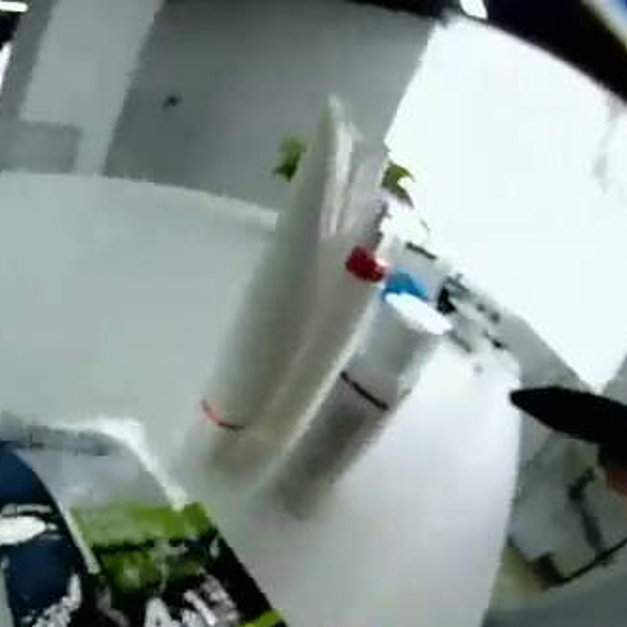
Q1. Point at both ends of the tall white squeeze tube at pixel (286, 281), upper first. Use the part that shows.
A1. (351, 105) and (211, 461)

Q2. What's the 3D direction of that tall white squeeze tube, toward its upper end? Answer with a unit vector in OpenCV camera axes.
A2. [0.41, -0.86, -0.32]

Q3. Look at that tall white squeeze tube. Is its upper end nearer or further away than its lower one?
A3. Nearer.

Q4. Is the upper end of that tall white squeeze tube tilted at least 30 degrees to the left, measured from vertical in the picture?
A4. No.

